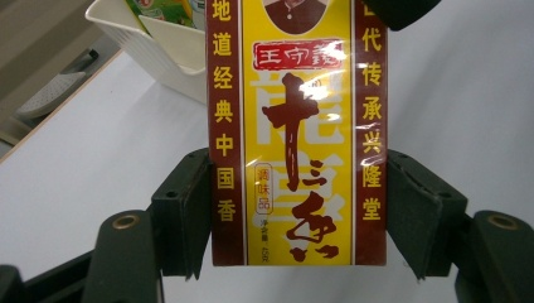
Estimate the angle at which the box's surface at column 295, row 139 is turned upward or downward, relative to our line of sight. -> 2° downward
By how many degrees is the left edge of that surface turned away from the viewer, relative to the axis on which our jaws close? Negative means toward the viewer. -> 2
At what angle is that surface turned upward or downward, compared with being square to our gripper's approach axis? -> 13° upward
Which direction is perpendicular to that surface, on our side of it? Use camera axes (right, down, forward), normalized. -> x=-0.04, y=0.08, z=-1.00
